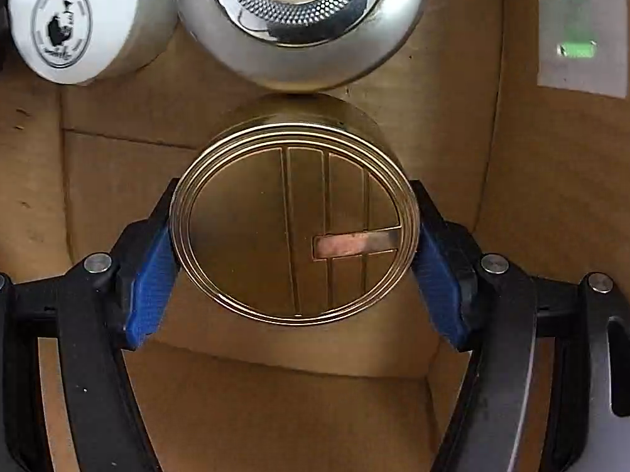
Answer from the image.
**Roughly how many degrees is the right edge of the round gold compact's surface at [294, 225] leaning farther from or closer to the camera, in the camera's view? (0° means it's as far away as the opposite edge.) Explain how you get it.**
Normal (right, down, forward): [0.00, 0.51, -0.86]
Result: 3 degrees closer.

